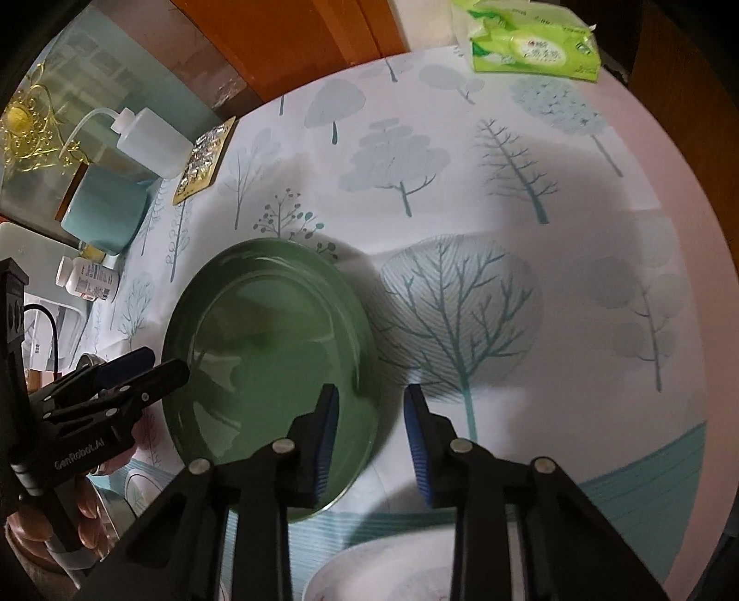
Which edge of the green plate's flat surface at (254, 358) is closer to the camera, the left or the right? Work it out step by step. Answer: Normal (right, down, forward): x=-0.29, y=-0.22, z=-0.93
Result: Right.
